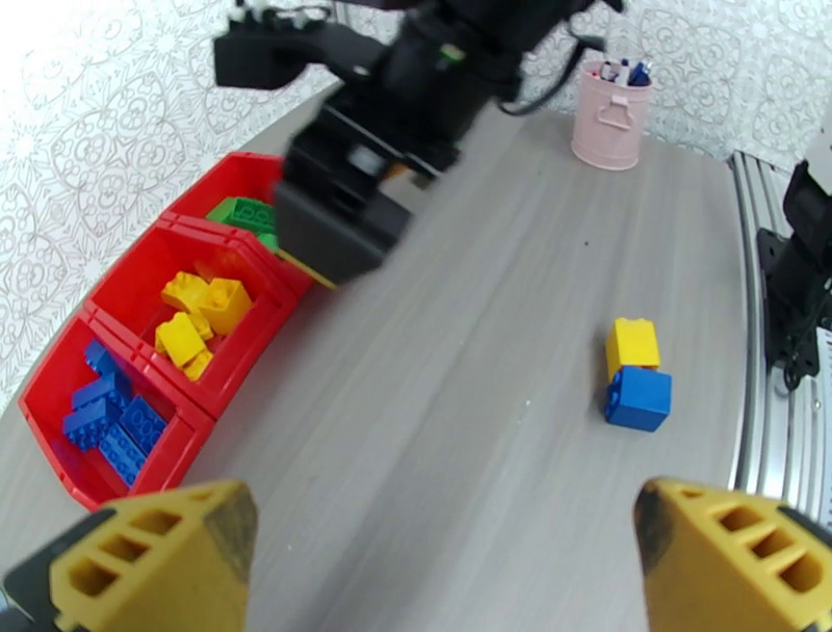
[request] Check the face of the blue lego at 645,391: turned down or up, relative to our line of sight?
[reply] up
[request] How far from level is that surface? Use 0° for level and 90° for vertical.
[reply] 3 degrees
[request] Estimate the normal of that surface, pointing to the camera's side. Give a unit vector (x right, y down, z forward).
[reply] x=-0.12, y=-0.58, z=-0.81
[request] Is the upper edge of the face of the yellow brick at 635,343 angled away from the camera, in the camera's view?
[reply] yes
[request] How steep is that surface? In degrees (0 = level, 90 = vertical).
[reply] 0 degrees
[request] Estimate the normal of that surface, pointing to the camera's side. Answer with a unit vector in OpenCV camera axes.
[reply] x=-0.10, y=-0.61, z=-0.78
